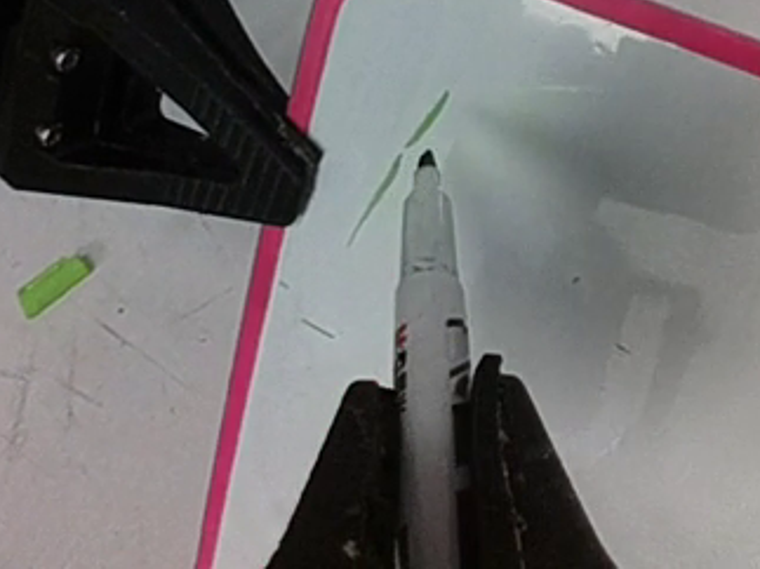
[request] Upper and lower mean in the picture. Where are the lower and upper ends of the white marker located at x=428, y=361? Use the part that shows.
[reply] x=433, y=568 and x=424, y=154
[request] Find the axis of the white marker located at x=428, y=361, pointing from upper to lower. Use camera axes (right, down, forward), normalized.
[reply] (-0.04, 0.63, -0.78)
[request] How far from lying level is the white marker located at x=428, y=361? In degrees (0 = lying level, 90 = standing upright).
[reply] 28°
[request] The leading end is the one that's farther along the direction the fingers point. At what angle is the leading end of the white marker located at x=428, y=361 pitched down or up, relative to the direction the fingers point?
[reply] 7° down
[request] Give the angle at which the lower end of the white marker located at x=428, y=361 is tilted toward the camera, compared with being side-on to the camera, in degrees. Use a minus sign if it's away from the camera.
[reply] 50
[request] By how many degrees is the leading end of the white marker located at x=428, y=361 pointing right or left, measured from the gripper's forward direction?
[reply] 1° left
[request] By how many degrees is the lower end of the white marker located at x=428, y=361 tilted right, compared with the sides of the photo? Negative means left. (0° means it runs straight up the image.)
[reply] 1
